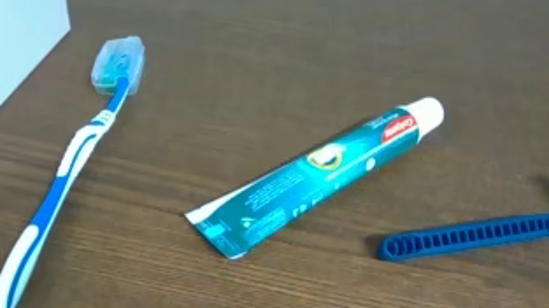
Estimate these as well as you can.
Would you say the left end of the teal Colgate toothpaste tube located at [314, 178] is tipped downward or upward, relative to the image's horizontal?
down

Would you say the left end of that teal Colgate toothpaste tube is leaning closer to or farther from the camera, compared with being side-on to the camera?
closer

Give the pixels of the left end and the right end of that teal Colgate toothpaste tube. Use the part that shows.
[200, 243] and [441, 105]

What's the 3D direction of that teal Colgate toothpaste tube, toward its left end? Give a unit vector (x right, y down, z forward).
x=-0.78, y=0.42, z=-0.46

